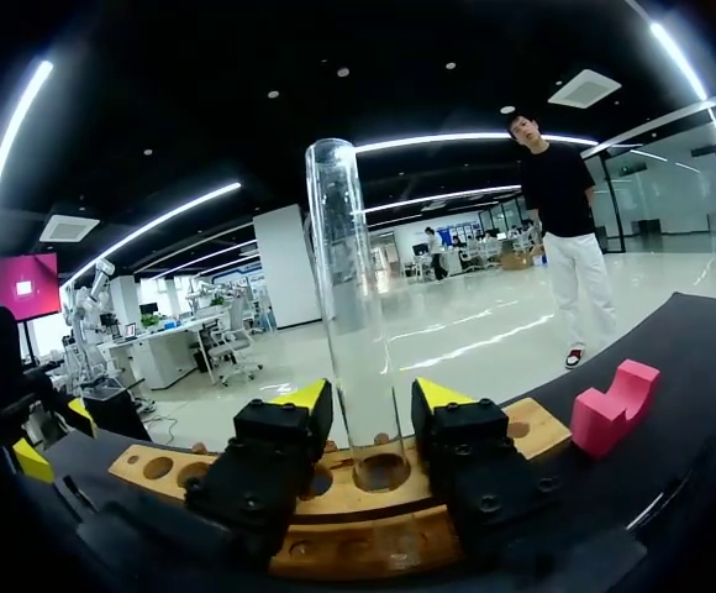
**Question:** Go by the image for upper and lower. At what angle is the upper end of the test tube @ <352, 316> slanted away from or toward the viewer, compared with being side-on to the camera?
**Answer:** 5° away from the viewer.

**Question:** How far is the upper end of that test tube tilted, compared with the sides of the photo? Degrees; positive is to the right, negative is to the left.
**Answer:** -10

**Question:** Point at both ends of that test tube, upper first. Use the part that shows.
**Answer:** <327, 139> and <388, 490>

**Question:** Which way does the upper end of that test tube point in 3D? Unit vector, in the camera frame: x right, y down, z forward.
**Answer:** [-0.17, -0.98, 0.12]

